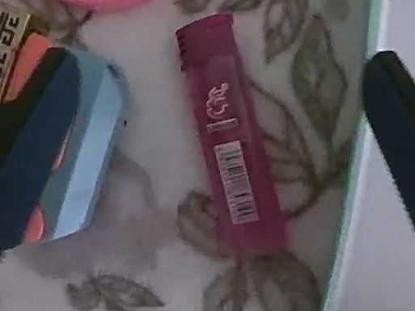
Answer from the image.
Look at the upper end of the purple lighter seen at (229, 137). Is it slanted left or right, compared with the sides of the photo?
Left.
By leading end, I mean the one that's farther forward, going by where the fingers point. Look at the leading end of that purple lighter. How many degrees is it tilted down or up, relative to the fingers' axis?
47 degrees up.
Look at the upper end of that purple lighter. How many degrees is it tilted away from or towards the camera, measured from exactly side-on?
3 degrees away from the camera.
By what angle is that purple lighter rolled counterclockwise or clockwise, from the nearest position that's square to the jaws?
18 degrees counterclockwise.
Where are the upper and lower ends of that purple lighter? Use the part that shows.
(200, 17) and (259, 255)
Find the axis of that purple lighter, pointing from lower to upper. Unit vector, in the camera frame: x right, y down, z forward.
x=-0.22, y=-0.97, z=0.02
